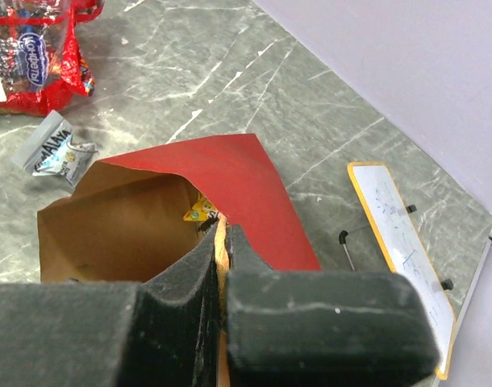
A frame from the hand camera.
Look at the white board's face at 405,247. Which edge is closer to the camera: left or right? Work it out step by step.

Normal (right, down, forward): x=0.73, y=-0.37, z=-0.57
Result: left

